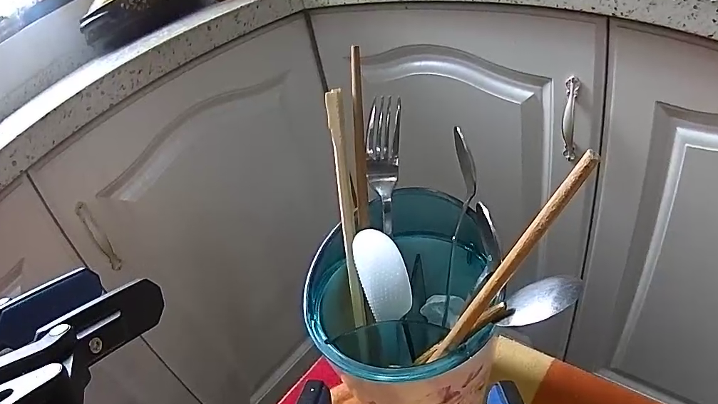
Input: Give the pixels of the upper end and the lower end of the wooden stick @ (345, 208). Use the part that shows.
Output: (333, 89) and (359, 327)
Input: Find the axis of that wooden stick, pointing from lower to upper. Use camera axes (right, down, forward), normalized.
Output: x=-0.10, y=-0.99, z=-0.09
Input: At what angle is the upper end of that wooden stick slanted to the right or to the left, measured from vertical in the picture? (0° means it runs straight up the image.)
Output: To the left by 6°.
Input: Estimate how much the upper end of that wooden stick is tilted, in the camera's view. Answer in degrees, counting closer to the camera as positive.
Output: 6
